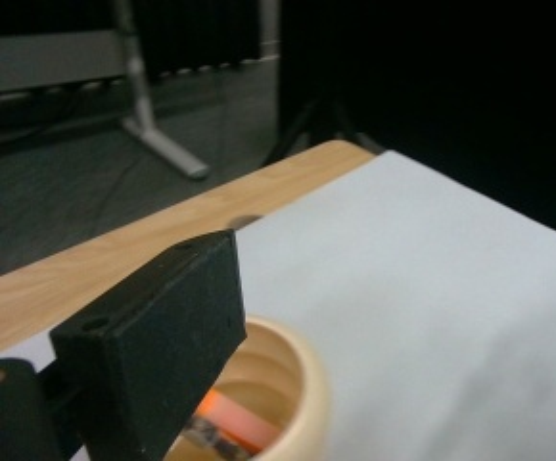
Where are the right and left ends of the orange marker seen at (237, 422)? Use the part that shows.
(271, 444) and (203, 399)
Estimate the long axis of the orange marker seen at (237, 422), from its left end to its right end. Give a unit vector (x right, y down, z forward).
[0.80, 0.47, -0.38]
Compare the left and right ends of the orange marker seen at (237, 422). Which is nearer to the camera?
The right end.
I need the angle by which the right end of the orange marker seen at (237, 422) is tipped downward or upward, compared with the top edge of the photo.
33° downward.
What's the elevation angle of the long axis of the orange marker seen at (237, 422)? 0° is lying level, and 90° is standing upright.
7°.
